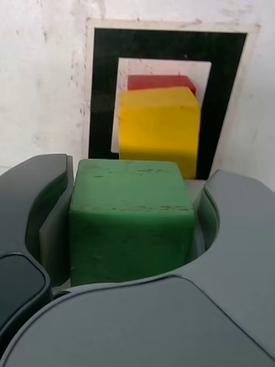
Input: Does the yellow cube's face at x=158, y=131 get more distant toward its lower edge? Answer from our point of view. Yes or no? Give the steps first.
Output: Normal (right, down, forward): [0.02, 0.37, -0.93]
Result: yes
